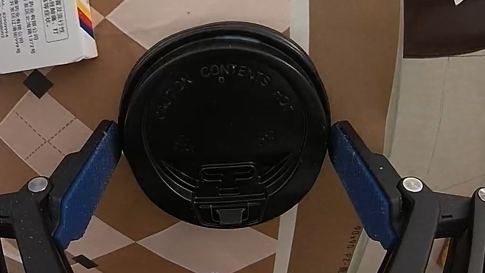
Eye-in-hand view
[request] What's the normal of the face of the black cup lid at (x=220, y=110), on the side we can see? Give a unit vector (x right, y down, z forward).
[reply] x=0.08, y=0.43, z=-0.90
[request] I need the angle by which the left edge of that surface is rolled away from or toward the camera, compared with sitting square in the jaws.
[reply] toward by 1 degree
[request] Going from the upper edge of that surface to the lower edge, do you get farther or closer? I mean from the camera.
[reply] farther
